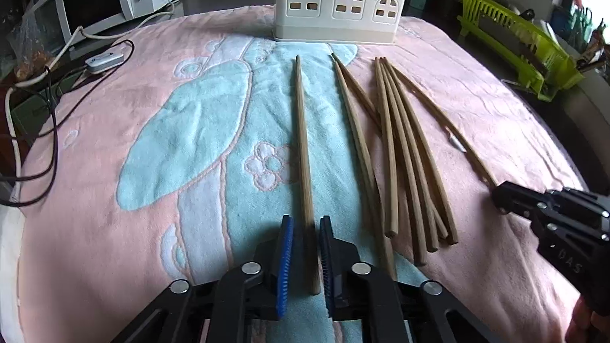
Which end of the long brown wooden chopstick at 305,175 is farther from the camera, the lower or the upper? Upper
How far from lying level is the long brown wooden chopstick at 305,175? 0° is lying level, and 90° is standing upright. 1°
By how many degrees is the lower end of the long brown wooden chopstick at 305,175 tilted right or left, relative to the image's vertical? 4° right
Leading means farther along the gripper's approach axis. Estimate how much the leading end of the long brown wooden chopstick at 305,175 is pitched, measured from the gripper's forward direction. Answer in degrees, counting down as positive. -37
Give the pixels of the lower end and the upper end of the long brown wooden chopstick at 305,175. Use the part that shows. 314,294 and 297,55
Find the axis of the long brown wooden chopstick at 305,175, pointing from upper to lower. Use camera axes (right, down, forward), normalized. [0.06, 0.81, -0.58]
